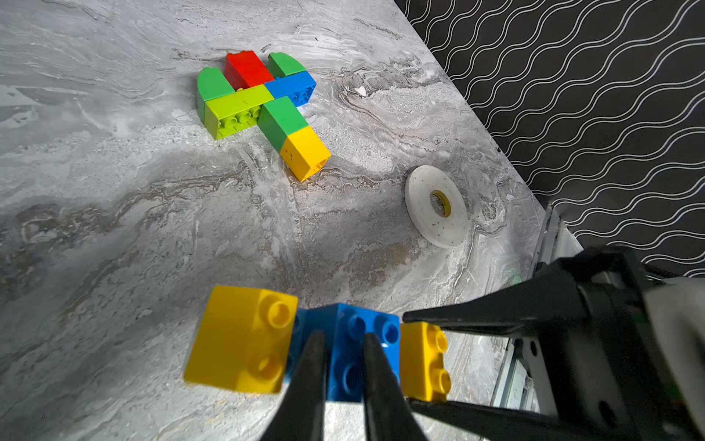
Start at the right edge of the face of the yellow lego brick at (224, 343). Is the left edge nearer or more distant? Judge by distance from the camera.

More distant

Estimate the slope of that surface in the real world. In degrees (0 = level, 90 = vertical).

47°

